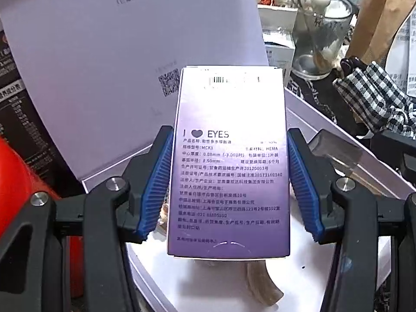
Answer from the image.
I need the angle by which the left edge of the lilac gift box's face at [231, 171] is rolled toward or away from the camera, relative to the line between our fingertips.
0°.
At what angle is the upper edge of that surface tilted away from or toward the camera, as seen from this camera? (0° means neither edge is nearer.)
9° away.
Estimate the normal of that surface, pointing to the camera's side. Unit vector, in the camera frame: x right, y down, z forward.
x=-0.05, y=-0.21, z=-0.98
